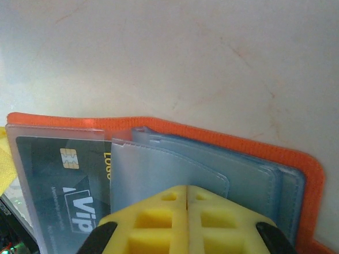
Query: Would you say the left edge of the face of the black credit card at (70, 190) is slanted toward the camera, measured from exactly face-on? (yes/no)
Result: No.
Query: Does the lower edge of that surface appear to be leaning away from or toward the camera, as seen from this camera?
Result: Away.
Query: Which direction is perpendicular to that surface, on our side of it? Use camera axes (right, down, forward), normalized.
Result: (-0.21, 0.35, -0.91)
